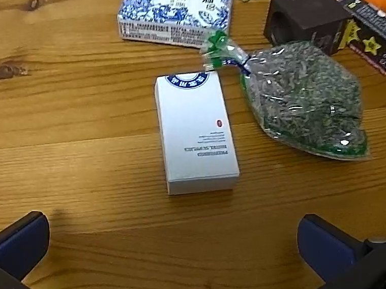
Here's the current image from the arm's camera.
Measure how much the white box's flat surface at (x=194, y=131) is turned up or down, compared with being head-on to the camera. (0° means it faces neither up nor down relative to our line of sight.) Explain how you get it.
Normal (right, down, forward): x=0.04, y=-0.52, z=-0.86
Result: up by 33°

